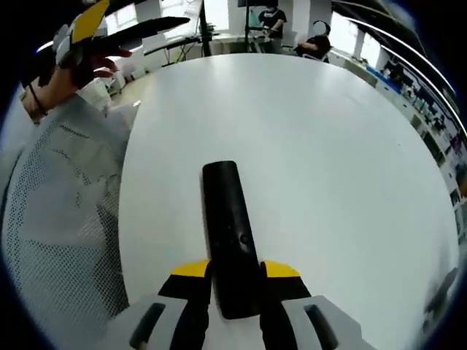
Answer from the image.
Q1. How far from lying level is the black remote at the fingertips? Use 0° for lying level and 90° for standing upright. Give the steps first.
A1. Ends: upper <220, 161>; lower <243, 318>
Axis, lower to upper (right, down, forward): x=-0.14, y=-0.82, z=0.55
Up: x=-0.03, y=-0.56, z=-0.83
Result: 0°

